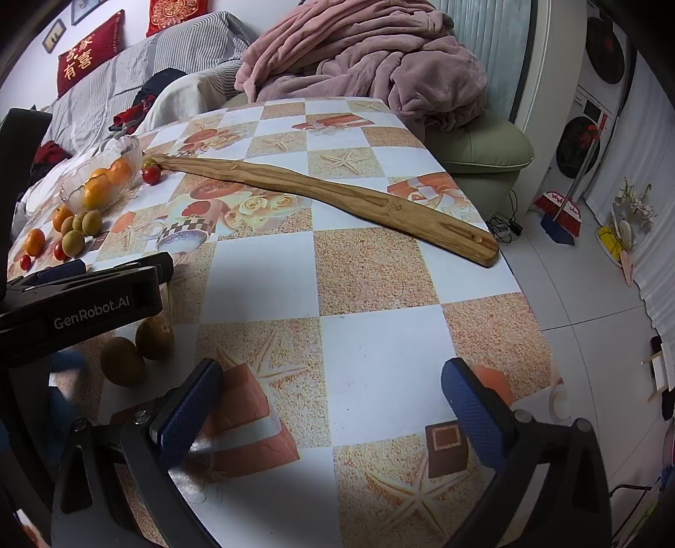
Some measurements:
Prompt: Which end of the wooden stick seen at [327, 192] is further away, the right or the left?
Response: left

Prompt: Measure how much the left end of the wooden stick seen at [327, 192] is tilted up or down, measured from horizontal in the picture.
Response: 15 degrees up

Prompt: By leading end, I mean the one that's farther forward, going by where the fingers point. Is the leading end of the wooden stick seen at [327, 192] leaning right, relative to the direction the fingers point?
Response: no

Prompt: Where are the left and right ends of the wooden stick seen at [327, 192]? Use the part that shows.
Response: [150, 160] and [498, 254]

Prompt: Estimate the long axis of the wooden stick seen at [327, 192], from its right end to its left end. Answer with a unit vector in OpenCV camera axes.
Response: x=-0.89, y=-0.36, z=0.27

